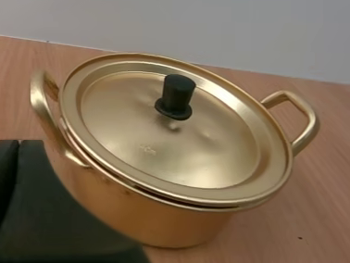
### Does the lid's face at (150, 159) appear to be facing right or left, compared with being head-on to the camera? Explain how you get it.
Normal (right, down, forward): [0.29, -0.78, -0.55]
Result: right

